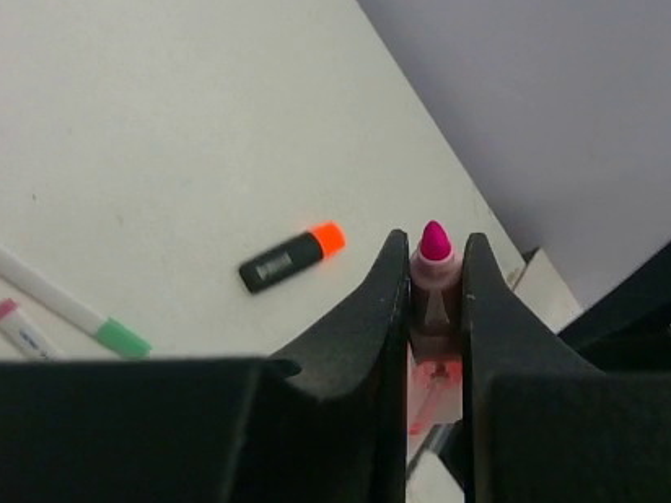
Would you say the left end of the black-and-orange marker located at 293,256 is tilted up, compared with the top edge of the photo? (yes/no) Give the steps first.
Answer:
Ends: left 243,282; right 341,231
Result: no
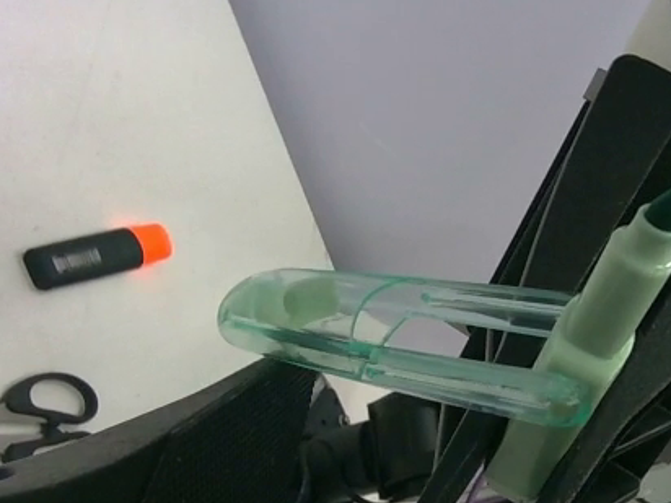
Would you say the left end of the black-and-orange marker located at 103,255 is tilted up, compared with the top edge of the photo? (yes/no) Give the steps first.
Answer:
Ends: left 27,273; right 171,238
Result: no
